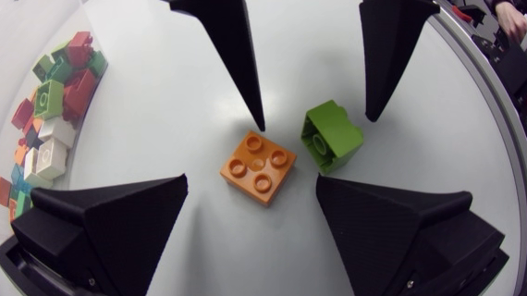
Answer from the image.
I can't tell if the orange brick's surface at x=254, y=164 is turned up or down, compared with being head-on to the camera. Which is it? Up
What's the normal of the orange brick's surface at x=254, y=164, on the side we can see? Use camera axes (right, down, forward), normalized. (-0.03, -0.42, -0.91)
